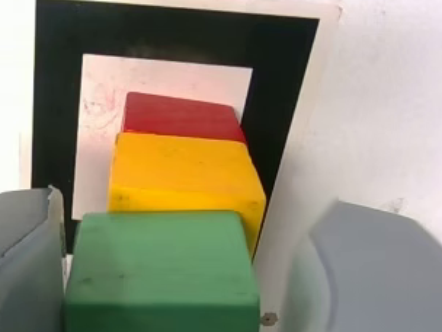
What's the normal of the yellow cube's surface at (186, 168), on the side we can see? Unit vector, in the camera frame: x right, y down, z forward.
x=0.15, y=-0.92, z=-0.37
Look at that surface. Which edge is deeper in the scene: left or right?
right
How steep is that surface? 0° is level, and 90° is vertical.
89 deg
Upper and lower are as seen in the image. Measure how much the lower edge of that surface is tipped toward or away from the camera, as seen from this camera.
68 deg toward
